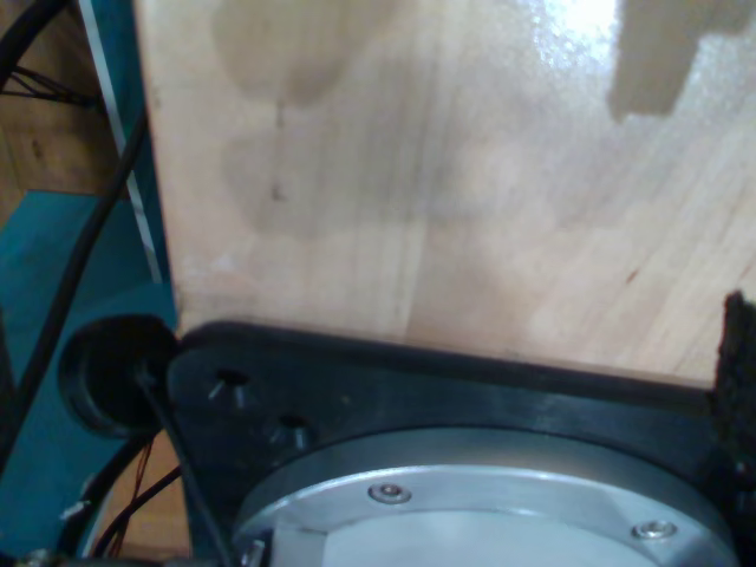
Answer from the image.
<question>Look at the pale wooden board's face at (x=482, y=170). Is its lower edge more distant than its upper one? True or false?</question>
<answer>True.</answer>
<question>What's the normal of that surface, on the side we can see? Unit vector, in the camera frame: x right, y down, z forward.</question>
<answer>(-0.09, 0.68, -0.73)</answer>
